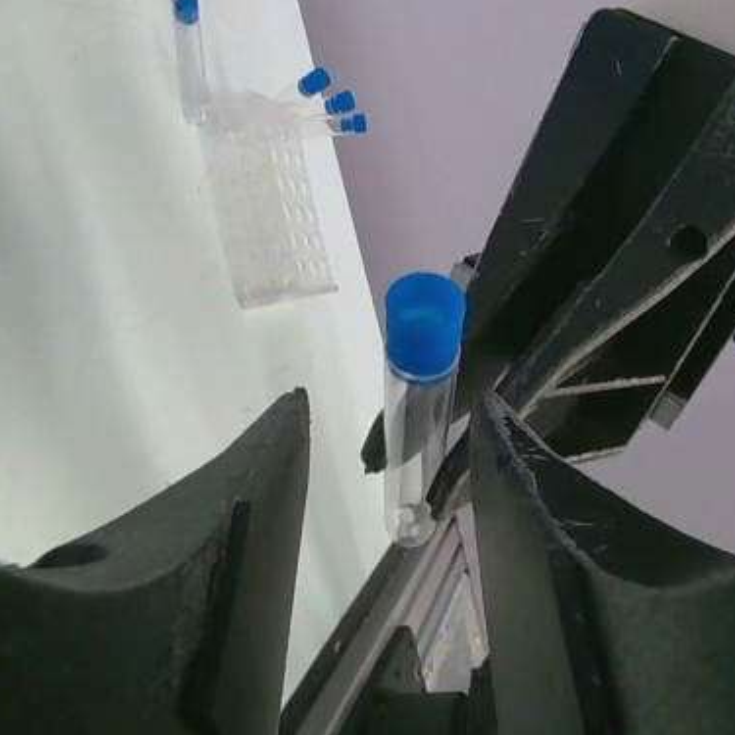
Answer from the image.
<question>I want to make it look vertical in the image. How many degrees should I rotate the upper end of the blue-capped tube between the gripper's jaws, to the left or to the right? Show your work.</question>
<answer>Ends: upper (433,273); lower (400,545)
Result: turn it 7 degrees to the left</answer>
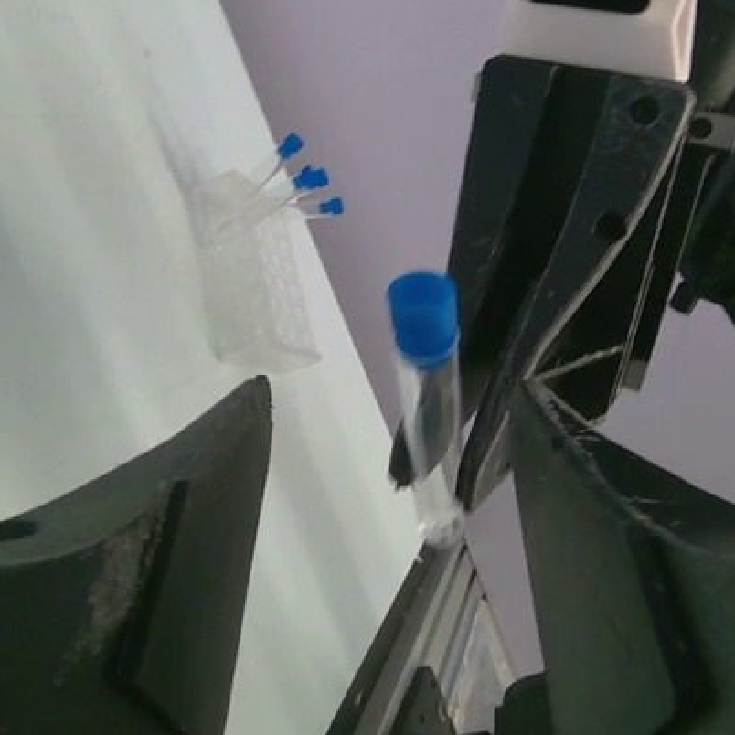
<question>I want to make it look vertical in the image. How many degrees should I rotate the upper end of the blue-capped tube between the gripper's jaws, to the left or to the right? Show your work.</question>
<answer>Ends: upper (423,272); lower (440,546)
Result: turn it 4 degrees to the right</answer>
